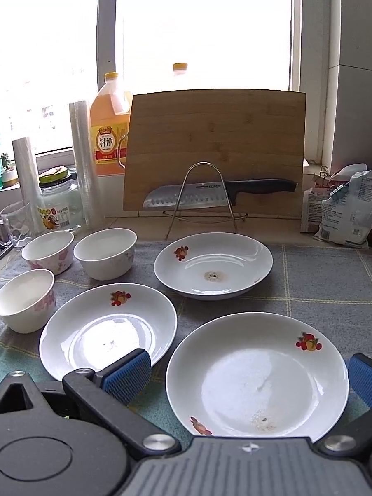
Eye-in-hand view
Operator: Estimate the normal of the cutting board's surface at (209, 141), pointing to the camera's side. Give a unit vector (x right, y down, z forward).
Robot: x=-0.25, y=0.12, z=-0.96
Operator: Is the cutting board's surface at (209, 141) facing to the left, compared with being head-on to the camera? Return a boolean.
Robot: true
